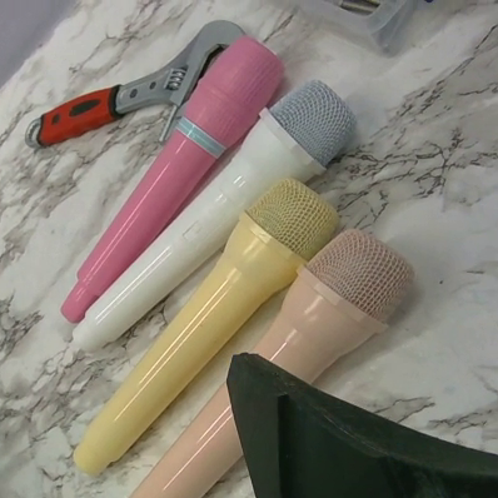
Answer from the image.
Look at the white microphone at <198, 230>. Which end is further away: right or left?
left
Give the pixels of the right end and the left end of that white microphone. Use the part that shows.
<336, 94> and <79, 347>
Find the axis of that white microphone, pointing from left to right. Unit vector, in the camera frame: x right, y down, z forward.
(0.71, -0.64, -0.30)
